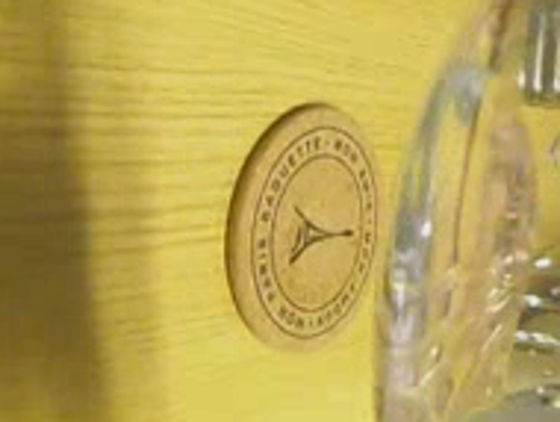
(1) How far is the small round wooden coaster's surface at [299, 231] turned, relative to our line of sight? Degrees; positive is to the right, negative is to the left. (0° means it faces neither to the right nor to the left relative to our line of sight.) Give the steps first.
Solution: Normal (right, down, forward): (0.80, 0.00, -0.60)
Result: 54
